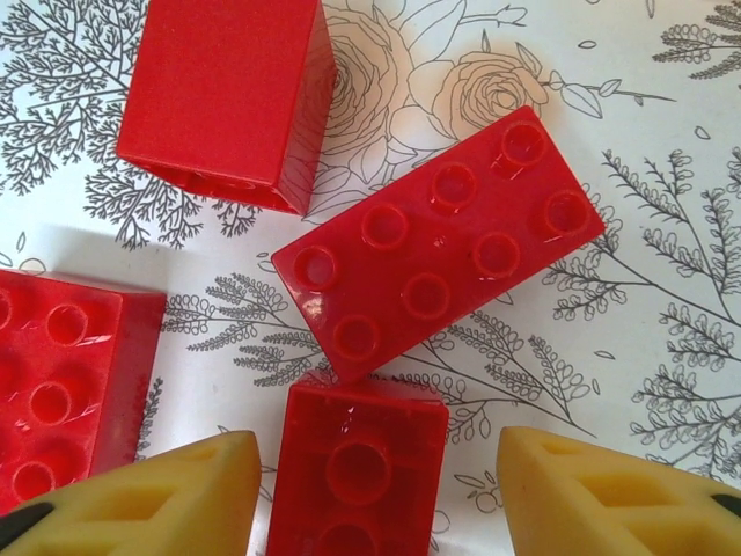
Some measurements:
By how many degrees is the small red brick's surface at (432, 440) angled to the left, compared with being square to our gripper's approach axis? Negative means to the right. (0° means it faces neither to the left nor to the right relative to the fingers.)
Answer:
2
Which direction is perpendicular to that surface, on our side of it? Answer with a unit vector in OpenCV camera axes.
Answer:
[-0.04, -0.01, -1.00]
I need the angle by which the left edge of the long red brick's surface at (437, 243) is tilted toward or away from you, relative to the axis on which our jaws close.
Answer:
away by 1°
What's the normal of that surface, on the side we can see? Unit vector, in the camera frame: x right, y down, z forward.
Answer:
[-0.02, -0.04, -1.00]
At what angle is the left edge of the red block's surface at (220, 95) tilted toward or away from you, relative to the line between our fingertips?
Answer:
away by 2°
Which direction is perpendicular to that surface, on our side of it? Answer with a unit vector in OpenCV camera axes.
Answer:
[-0.04, -0.03, -1.00]
